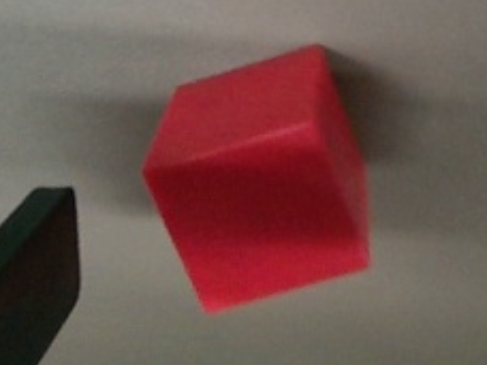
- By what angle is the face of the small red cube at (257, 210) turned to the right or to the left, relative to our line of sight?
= to the left by 6 degrees
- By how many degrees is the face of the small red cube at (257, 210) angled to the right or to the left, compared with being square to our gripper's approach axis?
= to the right by 2 degrees
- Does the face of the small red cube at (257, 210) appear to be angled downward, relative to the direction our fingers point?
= yep
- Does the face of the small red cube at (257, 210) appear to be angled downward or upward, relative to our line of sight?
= downward
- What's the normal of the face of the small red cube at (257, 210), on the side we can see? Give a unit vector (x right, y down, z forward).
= [-0.10, 0.51, -0.86]
